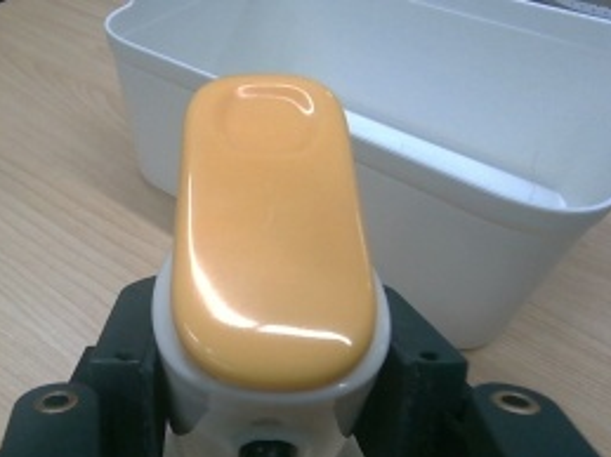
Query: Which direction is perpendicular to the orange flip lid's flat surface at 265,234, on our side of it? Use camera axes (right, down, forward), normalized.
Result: (0.17, -0.62, -0.77)
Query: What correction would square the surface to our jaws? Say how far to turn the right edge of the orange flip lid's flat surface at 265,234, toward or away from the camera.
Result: 0°
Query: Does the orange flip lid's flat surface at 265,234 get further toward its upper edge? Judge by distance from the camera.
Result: yes
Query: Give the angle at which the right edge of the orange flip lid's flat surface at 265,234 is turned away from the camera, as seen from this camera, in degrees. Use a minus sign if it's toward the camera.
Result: 8
